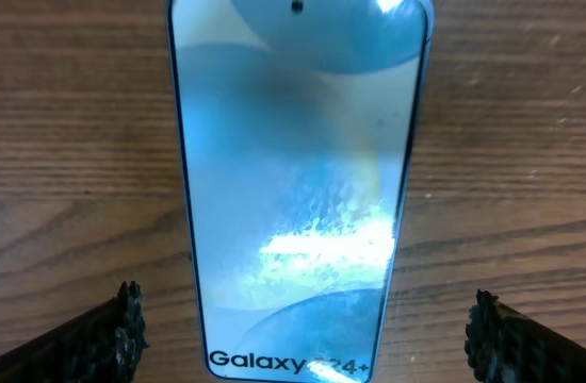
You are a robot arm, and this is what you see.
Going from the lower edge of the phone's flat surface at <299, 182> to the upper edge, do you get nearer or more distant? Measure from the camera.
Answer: nearer
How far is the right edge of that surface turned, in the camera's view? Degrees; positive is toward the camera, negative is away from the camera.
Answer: 4
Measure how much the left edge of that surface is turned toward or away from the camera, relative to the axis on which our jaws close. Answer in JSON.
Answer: {"direction": "away", "degrees": 1}
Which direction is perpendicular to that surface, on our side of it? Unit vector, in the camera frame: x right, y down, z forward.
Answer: (-0.07, 0.41, -0.91)
